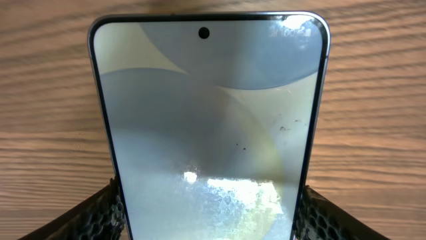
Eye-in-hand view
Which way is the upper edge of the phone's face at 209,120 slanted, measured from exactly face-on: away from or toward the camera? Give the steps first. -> Normal (right, down, forward): (-0.05, 0.35, -0.93)
Result: Toward
